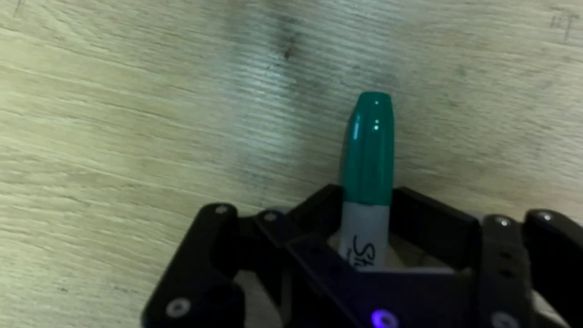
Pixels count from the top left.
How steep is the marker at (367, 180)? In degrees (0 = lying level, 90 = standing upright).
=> 2 degrees
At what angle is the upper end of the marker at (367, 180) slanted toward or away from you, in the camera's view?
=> 0 degrees
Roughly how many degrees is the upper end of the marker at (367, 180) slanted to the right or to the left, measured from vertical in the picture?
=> 3 degrees right
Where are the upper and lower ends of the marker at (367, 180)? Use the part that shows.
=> (371, 92) and (362, 270)
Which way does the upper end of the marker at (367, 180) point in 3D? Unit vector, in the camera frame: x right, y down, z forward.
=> x=0.06, y=-1.00, z=0.04
